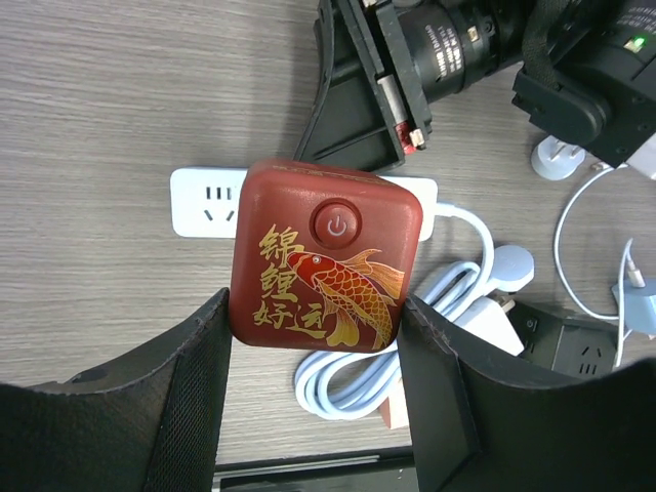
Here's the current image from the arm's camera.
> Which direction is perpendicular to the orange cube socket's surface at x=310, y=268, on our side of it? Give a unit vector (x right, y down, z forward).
[0.11, 0.20, -0.97]
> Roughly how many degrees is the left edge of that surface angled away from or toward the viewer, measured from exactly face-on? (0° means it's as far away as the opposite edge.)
toward by 4 deg
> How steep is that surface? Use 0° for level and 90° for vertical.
8 deg
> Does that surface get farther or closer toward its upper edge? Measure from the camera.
closer
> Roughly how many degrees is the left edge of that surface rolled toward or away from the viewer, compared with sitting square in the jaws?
toward by 5 deg
